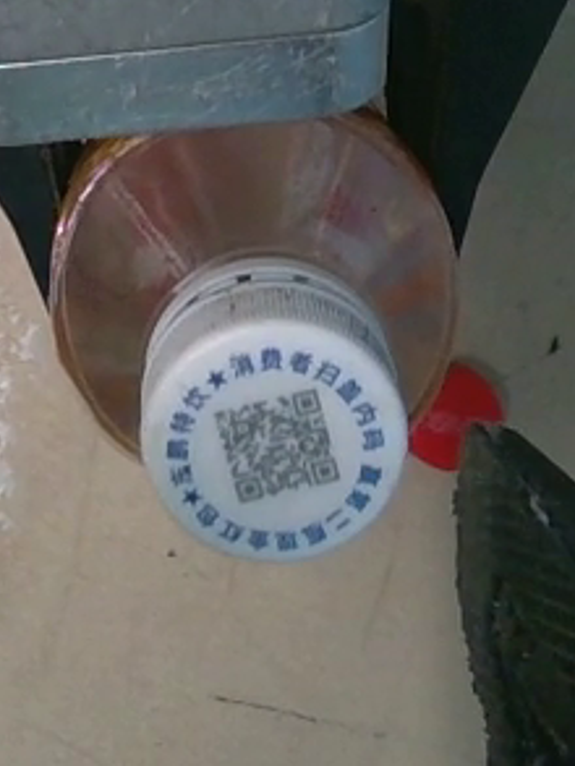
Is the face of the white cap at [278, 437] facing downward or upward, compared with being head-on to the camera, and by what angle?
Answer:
28° downward.
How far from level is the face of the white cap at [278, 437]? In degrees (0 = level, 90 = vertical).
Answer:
16°.
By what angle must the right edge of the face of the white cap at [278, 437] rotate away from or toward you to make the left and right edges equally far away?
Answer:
Turn it 4° toward me.
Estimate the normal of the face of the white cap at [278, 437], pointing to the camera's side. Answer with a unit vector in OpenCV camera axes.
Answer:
x=0.07, y=0.42, z=-0.91
